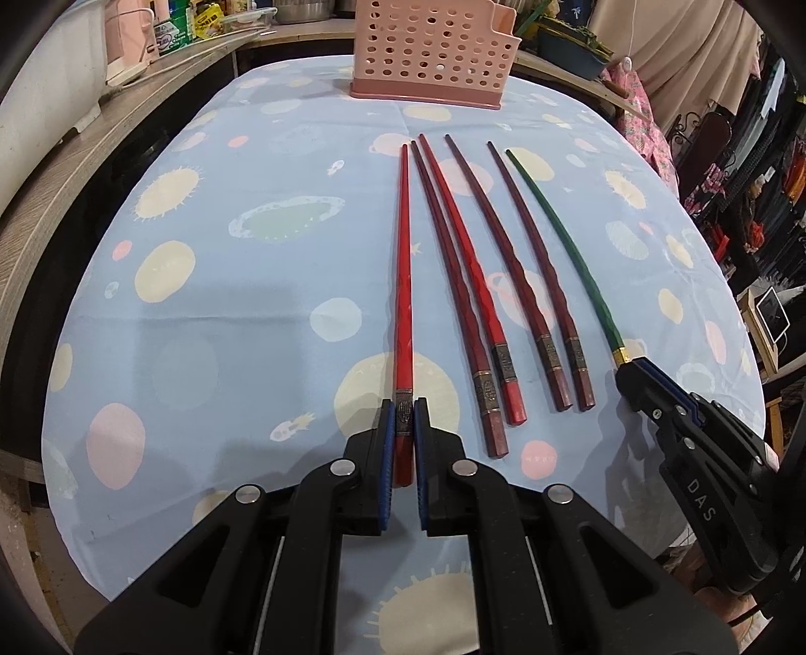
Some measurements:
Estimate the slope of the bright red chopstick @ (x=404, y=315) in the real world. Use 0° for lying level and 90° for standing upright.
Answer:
2 deg
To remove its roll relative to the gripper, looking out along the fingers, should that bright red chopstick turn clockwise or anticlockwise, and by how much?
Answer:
0 deg
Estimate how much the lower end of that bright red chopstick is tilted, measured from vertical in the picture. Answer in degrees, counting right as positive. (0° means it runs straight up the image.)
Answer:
0
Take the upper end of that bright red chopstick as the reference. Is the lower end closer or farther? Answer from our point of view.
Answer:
Closer
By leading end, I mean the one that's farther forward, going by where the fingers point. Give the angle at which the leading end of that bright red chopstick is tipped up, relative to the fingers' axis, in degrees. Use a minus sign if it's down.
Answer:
46
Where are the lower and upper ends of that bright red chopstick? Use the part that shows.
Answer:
(x=404, y=485) and (x=403, y=144)
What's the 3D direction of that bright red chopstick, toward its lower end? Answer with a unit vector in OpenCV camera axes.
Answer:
x=0.00, y=0.88, z=-0.48
